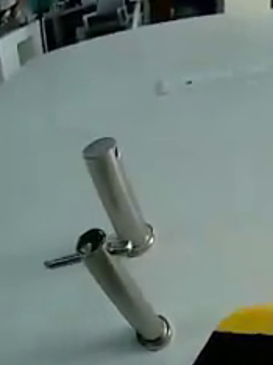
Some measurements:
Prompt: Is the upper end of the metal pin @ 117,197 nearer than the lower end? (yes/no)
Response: Yes.

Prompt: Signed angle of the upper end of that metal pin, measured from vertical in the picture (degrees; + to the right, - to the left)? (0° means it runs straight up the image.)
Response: -23

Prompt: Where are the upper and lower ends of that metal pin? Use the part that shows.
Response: 95,140 and 143,252

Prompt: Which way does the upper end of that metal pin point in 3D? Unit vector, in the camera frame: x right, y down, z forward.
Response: x=-0.32, y=-0.80, z=-0.51

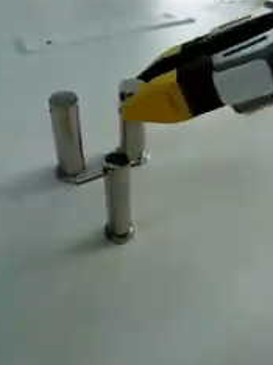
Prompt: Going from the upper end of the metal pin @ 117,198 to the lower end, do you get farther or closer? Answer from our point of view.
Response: Farther.

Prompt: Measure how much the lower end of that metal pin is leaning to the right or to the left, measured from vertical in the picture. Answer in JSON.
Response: {"direction": "right", "degrees": 2}

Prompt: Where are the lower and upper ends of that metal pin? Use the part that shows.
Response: 120,244 and 116,152

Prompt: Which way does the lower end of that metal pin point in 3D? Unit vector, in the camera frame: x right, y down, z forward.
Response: x=-0.01, y=0.70, z=0.71

